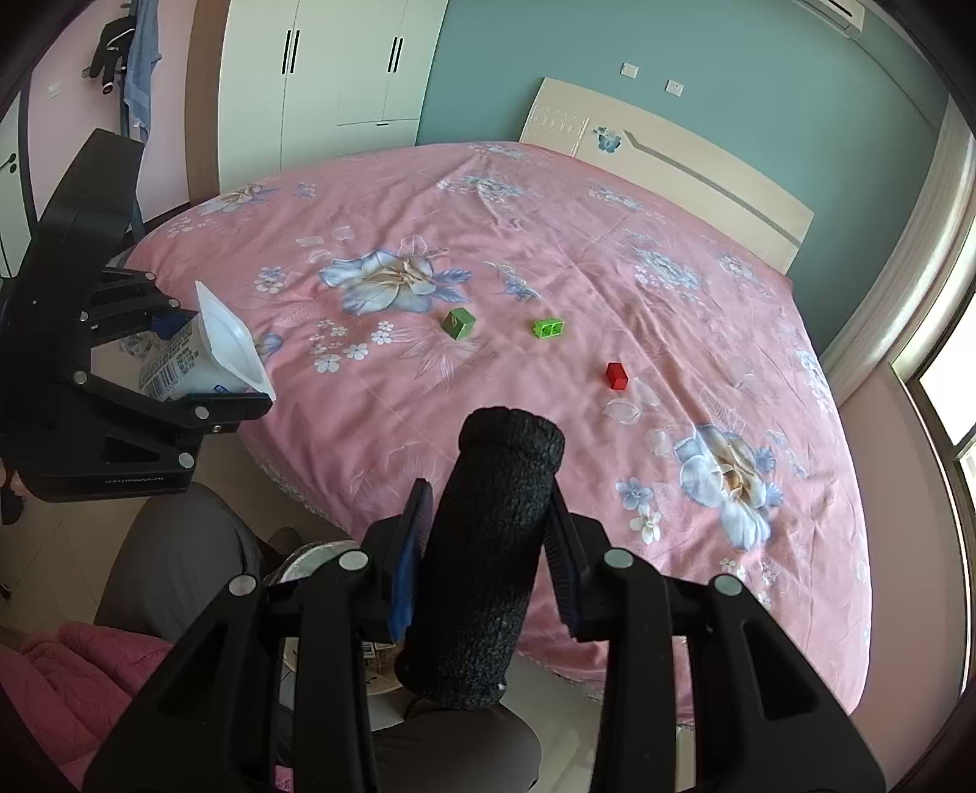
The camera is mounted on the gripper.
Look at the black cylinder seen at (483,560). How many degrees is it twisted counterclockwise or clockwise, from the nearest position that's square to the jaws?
CW by 17°
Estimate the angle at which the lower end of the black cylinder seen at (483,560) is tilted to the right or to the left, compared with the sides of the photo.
Left by 14°
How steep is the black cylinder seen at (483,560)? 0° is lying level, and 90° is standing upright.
18°
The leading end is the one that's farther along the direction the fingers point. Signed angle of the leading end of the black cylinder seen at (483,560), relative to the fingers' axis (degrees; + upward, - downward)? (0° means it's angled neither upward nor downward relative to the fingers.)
49
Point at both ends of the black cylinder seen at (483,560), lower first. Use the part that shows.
(446,706) and (517,409)
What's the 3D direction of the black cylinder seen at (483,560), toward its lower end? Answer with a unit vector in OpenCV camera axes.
x=-0.22, y=0.87, z=-0.44
